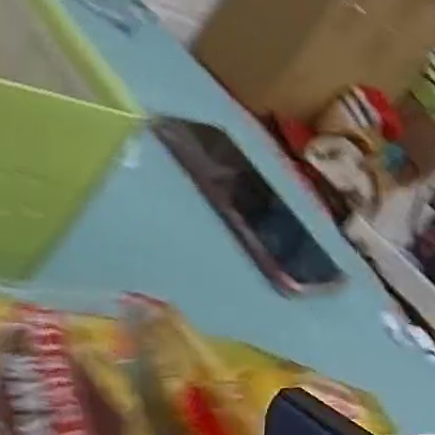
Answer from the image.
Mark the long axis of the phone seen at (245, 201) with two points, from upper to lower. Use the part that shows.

(166, 106) and (321, 298)

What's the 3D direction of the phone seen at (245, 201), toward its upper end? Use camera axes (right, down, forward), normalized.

(-0.56, -0.71, 0.42)

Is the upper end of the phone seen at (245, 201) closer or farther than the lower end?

farther

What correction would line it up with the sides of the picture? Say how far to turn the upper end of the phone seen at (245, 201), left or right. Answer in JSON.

{"turn": "right", "degrees": 39}

